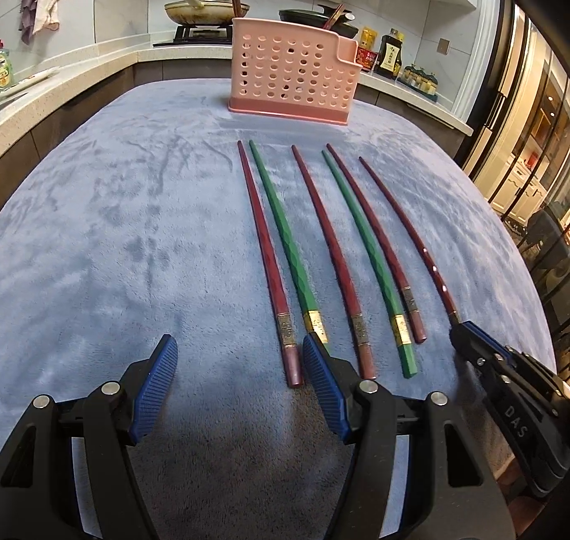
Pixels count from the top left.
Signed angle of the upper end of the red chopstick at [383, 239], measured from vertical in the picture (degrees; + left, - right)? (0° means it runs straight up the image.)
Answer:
26
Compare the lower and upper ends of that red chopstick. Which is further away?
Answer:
the upper end
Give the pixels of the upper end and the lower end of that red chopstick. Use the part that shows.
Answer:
[327, 144] and [422, 342]
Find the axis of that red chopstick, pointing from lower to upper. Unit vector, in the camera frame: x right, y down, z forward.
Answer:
(-0.15, -0.81, 0.56)
